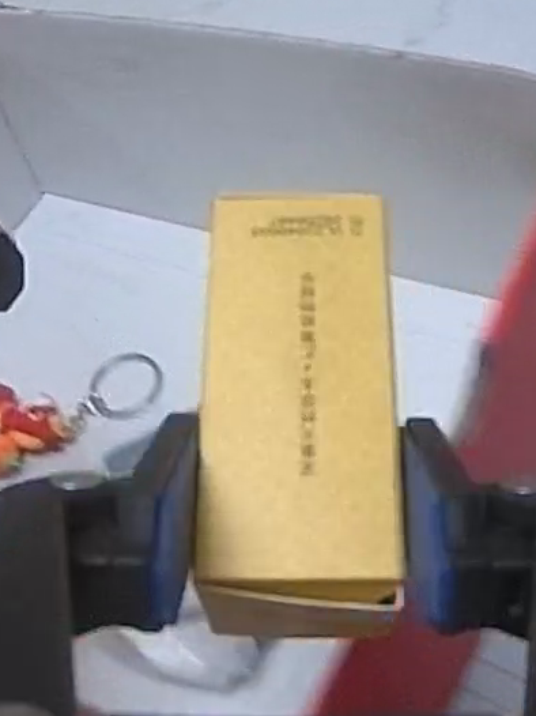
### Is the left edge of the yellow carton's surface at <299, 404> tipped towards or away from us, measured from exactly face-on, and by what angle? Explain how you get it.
Normal (right, down, forward): (-0.08, -0.48, -0.87)
Result: 4° away

